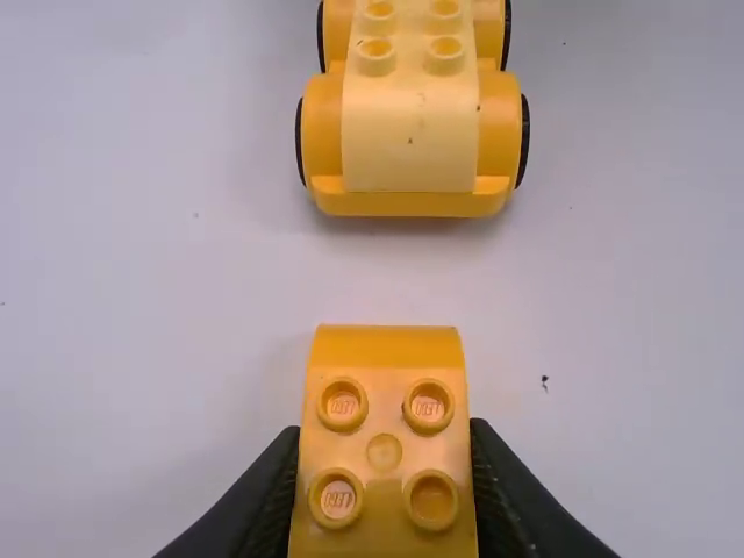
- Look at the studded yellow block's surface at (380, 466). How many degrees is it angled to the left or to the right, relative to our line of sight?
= 1 deg to the left.
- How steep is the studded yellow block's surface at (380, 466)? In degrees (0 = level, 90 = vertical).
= 4 deg.
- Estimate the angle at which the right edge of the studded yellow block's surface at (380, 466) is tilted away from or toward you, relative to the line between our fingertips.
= 1 deg toward me.
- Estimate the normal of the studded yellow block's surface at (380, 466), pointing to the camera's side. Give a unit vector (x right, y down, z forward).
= [-0.03, -0.44, -0.90]
